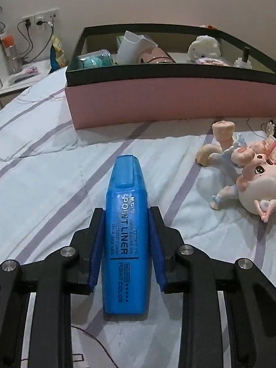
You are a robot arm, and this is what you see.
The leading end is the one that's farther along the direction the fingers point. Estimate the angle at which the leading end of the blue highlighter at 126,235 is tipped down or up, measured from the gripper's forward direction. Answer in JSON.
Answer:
{"direction": "up", "degrees": 39}
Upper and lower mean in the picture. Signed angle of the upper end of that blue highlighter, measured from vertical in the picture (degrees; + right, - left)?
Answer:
-1
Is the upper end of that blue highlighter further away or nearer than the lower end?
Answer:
further away
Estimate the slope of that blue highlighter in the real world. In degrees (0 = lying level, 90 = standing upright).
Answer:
5°
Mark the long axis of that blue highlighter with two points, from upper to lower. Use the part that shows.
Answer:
125,155 and 127,314
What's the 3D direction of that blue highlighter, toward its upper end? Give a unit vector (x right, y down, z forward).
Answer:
(-0.05, -0.87, 0.49)
